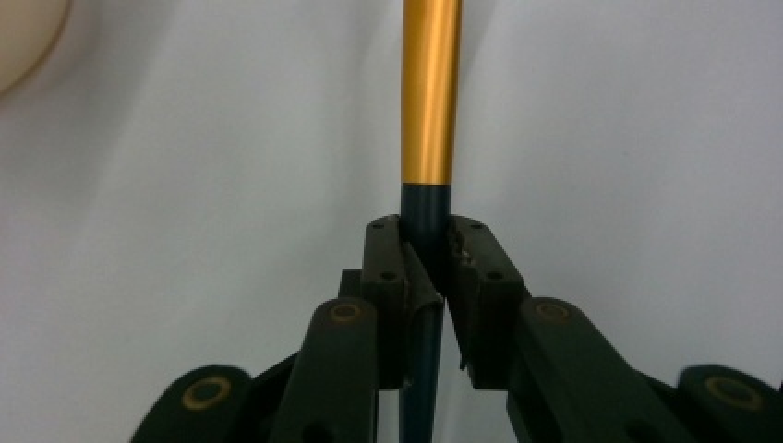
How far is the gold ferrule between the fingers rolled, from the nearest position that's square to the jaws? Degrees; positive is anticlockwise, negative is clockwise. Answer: -2
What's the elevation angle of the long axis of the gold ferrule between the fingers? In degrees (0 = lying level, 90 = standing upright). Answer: 13°.
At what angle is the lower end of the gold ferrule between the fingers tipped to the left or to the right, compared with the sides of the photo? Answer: 3° left.
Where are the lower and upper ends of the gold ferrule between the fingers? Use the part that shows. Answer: (427, 184) and (437, 0)
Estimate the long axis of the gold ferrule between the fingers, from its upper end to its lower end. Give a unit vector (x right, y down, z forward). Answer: x=-0.04, y=0.98, z=0.19
